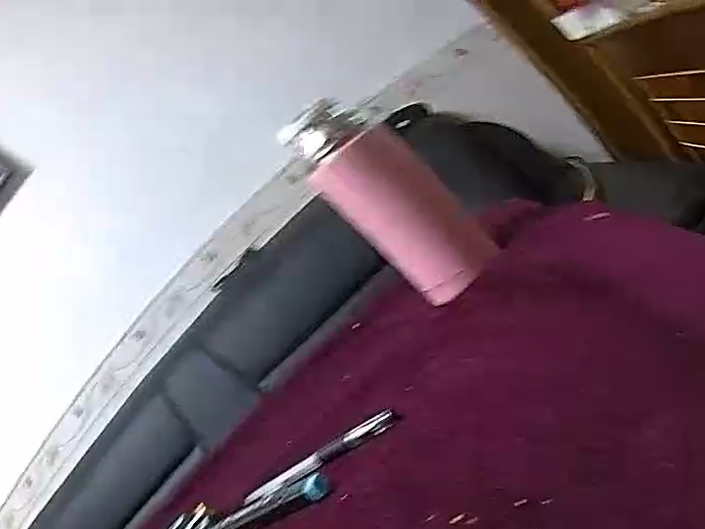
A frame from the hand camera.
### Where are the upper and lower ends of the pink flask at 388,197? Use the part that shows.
302,113 and 468,288

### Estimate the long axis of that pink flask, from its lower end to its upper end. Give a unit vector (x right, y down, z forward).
(-0.66, -0.74, -0.12)

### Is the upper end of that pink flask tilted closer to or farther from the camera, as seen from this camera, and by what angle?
4° closer to the camera

